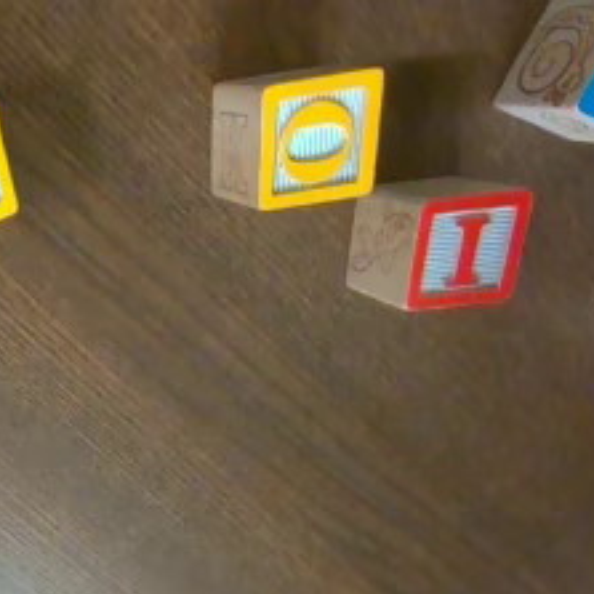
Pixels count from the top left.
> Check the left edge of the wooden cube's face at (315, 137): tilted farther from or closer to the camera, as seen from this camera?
closer to the camera
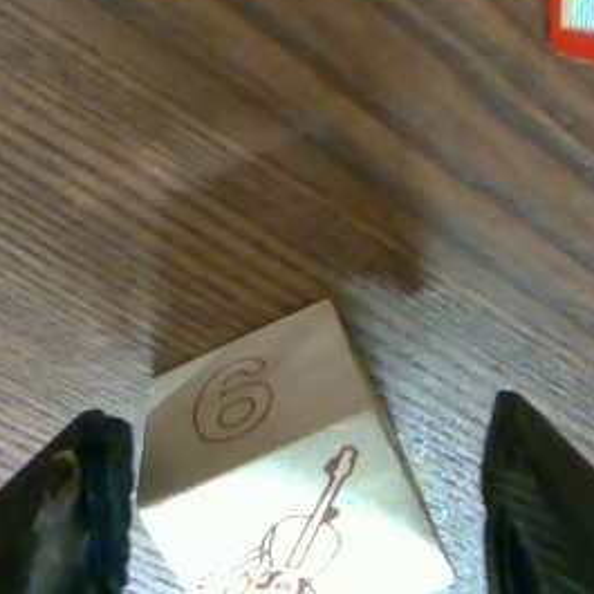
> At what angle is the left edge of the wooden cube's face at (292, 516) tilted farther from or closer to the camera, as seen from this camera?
closer to the camera by 7°
